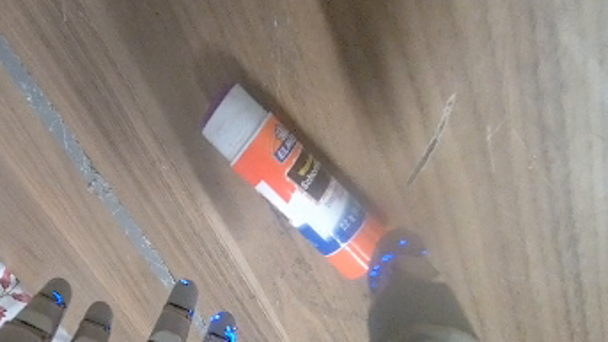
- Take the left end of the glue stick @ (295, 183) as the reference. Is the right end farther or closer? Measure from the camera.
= Farther.
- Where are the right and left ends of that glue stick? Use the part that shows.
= (377, 263) and (213, 103)
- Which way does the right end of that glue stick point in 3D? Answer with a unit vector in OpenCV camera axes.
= x=0.73, y=0.67, z=0.16
